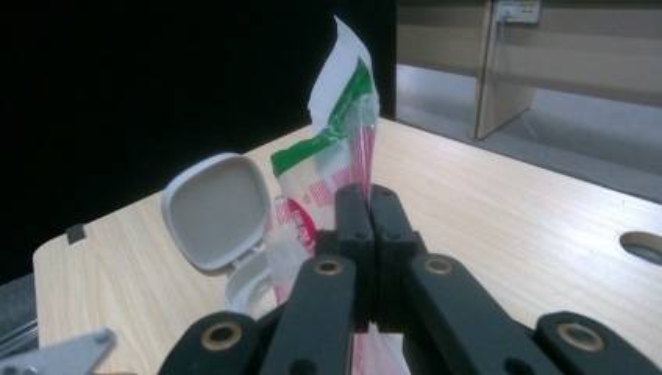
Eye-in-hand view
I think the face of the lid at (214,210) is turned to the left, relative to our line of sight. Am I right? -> nope
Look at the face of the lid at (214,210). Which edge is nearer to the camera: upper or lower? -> the upper edge
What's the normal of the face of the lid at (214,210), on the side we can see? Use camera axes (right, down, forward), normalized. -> (0.76, 0.28, -0.58)
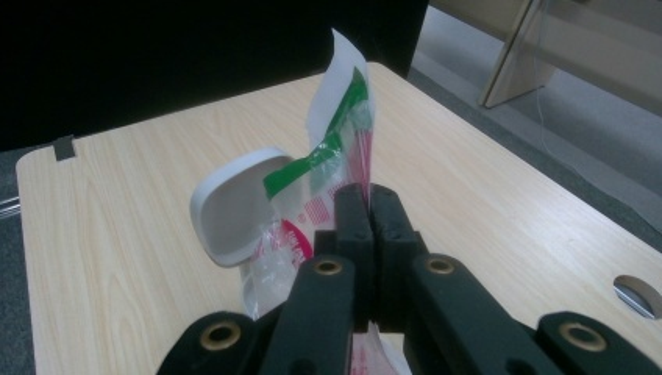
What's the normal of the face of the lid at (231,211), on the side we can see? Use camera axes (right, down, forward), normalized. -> (0.70, 0.56, -0.45)
